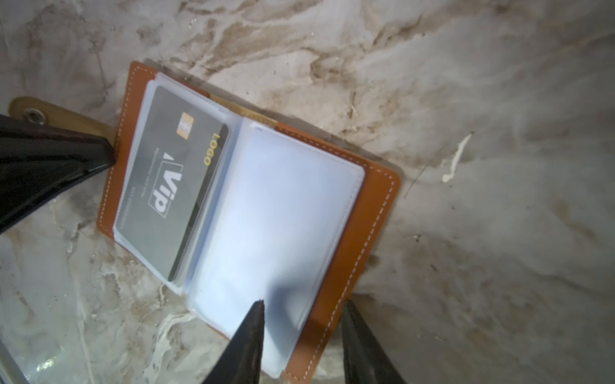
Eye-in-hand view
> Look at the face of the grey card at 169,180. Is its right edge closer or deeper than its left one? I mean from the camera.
closer
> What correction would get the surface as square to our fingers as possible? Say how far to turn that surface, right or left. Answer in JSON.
{"turn": "right", "degrees": 24}
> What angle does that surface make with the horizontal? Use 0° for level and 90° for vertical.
3 deg
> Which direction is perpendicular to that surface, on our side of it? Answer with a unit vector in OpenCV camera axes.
x=-0.34, y=0.03, z=-0.94
